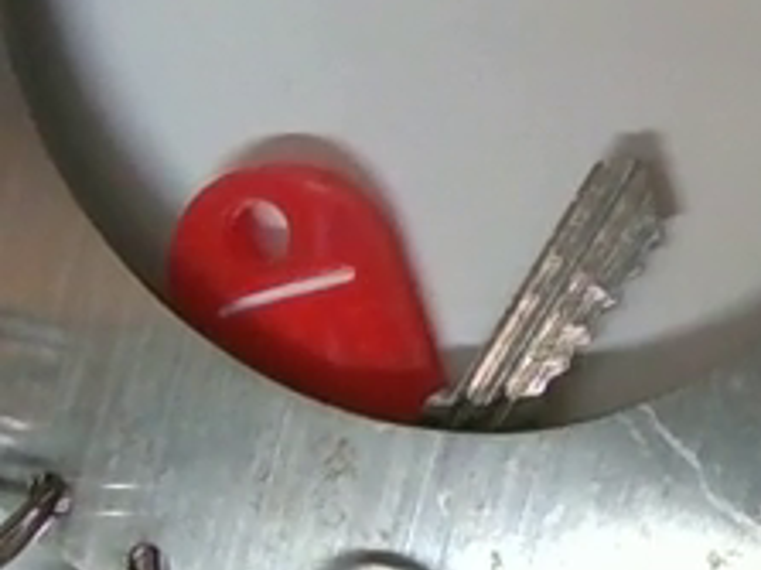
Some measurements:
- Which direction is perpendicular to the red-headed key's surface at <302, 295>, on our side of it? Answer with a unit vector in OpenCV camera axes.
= [-0.51, 0.20, -0.84]
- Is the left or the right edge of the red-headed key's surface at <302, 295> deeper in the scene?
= left
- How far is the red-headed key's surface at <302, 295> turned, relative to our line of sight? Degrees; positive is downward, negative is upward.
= 14
